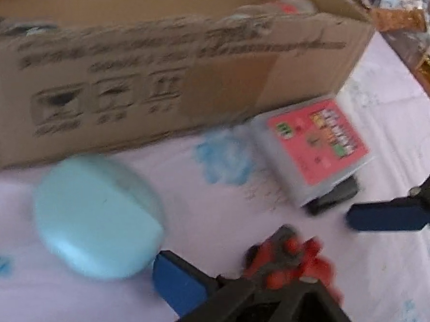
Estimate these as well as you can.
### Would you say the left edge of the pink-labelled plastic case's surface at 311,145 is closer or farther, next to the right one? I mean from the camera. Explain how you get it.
Normal (right, down, forward): [0.39, -0.52, -0.76]
Result: Closer

